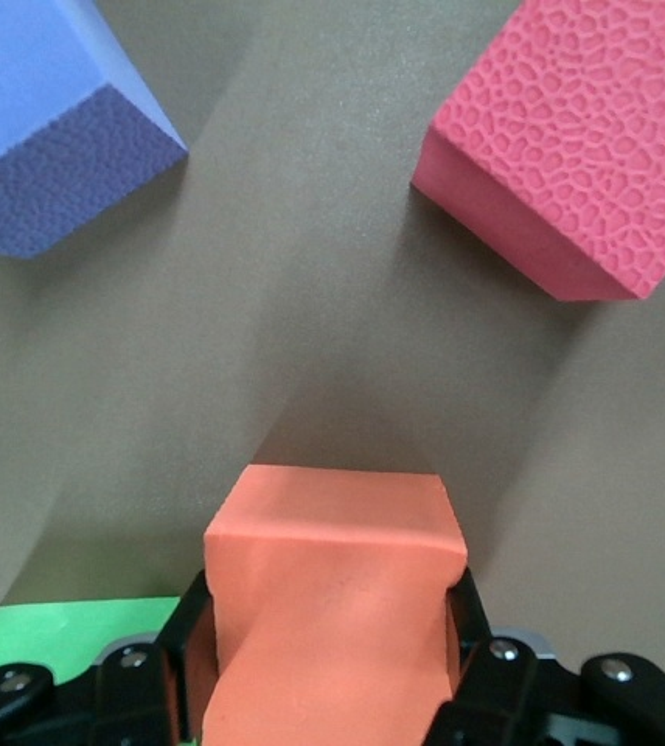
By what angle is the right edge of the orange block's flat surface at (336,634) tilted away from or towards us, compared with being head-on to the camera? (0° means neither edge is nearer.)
1 deg towards
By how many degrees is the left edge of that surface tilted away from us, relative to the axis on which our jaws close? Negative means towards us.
-2
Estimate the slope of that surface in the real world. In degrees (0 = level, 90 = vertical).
3 deg
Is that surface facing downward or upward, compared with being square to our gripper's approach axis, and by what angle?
2 deg up
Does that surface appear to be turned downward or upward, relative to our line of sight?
down
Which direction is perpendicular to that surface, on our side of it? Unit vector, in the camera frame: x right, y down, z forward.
(-0.03, 0.08, -1.00)
